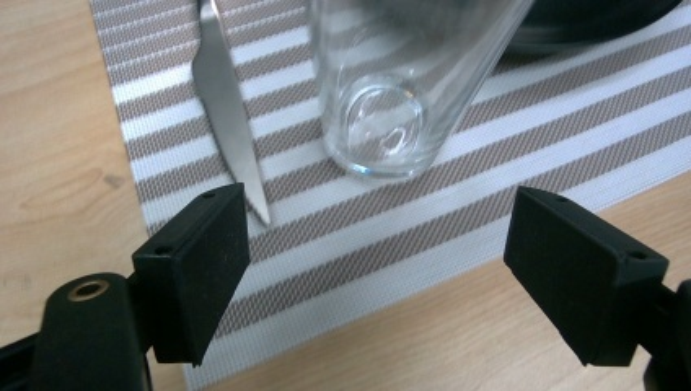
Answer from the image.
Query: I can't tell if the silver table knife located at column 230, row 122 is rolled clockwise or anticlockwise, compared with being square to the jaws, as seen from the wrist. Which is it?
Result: Anticlockwise.
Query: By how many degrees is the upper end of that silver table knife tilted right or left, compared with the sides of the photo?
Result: 16 degrees left.
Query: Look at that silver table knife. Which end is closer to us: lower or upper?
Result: The lower end.
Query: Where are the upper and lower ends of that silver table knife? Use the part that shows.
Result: column 195, row 1 and column 261, row 226
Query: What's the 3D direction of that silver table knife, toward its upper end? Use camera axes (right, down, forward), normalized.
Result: (-0.35, -0.89, 0.31)
